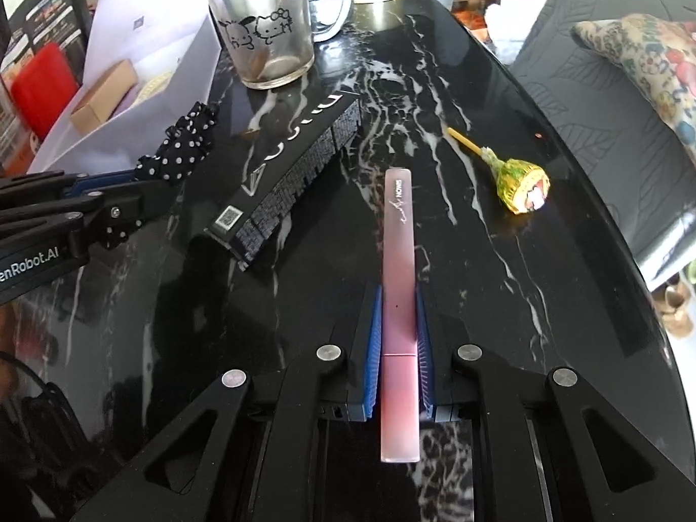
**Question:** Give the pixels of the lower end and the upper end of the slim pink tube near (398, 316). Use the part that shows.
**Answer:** (398, 463) and (397, 167)

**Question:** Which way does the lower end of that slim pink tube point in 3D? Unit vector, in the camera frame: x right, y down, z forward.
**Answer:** x=-0.08, y=0.90, z=-0.43

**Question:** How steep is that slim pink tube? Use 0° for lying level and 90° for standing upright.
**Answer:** 1 deg.

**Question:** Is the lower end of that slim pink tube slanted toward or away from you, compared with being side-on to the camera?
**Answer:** Toward me.

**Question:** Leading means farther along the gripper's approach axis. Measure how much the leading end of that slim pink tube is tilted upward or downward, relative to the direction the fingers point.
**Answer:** 40 deg upward.

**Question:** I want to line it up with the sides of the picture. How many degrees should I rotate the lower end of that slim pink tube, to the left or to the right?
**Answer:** 0 deg.

